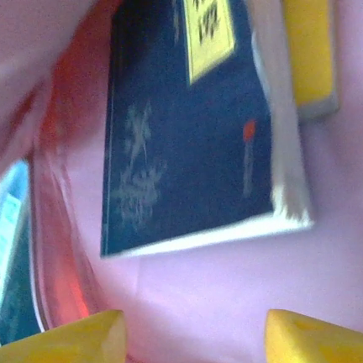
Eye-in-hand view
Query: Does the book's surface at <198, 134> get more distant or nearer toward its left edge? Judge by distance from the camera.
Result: More distant
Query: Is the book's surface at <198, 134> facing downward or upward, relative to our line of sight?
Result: Up
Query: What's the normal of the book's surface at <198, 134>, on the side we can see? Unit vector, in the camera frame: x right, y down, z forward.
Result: (-0.72, -0.17, -0.67)
